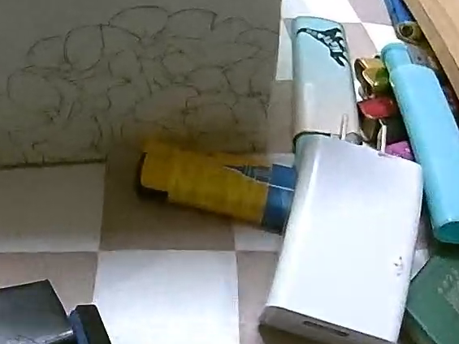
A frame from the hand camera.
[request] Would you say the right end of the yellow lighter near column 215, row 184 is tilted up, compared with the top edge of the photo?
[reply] No
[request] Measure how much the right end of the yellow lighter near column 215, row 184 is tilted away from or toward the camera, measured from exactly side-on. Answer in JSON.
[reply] {"direction": "toward", "degrees": 4}
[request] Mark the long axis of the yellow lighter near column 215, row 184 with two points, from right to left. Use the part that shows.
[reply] column 291, row 204 and column 137, row 164
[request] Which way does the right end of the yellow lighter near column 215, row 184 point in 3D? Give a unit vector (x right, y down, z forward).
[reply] x=0.97, y=0.23, z=-0.05
